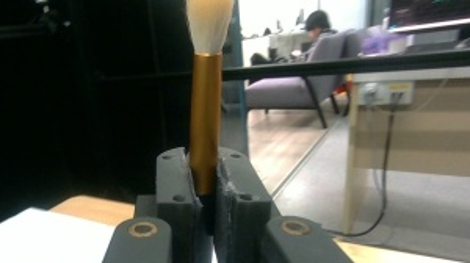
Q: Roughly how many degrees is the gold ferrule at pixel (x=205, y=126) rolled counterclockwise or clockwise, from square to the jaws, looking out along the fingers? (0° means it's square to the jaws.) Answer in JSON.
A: {"direction": "clockwise", "degrees": 2}
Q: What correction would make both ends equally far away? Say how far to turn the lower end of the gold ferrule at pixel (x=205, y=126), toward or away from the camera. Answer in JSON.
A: {"turn": "toward", "degrees": 6}
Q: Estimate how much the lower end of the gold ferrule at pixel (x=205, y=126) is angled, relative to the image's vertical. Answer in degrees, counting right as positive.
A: -4
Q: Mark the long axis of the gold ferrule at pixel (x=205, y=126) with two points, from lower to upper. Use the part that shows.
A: (x=201, y=194) and (x=210, y=53)
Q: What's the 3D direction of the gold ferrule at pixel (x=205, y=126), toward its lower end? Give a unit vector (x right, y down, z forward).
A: [-0.07, 0.99, 0.10]
